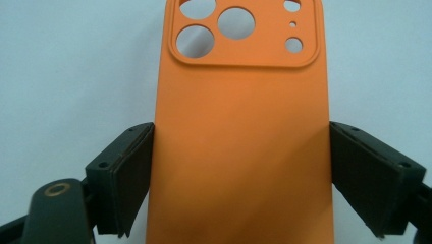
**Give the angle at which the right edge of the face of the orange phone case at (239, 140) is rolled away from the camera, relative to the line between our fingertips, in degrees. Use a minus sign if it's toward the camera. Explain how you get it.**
Normal (right, down, forward): (-0.01, -0.15, -0.99)
Line between the fingertips: (1.00, 0.00, 0.00)
Result: -1

